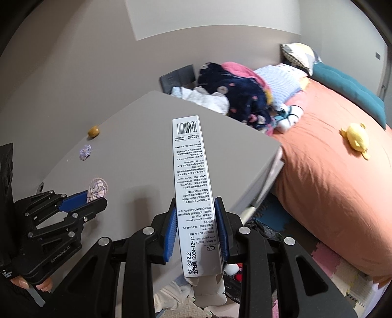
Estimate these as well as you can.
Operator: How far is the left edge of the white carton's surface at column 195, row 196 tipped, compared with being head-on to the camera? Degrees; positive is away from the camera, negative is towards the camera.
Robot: 5
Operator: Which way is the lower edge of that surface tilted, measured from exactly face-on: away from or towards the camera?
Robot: Towards the camera
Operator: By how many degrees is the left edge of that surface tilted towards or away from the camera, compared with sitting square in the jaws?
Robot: 4 deg away from the camera
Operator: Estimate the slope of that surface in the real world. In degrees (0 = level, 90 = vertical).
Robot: 10 deg
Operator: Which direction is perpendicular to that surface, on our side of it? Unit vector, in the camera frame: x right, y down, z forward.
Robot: (-0.08, -0.51, -0.86)
